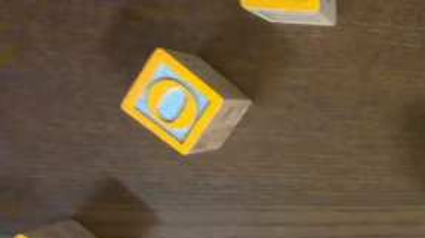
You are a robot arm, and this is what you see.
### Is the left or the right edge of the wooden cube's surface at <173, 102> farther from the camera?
The left edge

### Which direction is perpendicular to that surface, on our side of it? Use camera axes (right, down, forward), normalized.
(-0.42, 0.03, -0.91)

